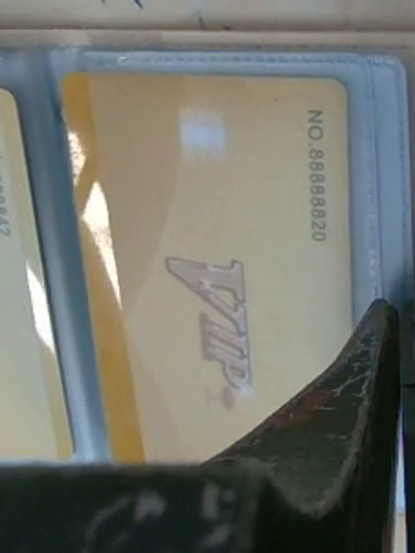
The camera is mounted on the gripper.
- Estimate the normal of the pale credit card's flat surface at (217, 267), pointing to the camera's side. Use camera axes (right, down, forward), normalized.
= (-0.37, 0.37, -0.85)
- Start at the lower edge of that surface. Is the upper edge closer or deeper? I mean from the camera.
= closer
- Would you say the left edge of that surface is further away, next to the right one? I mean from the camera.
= yep
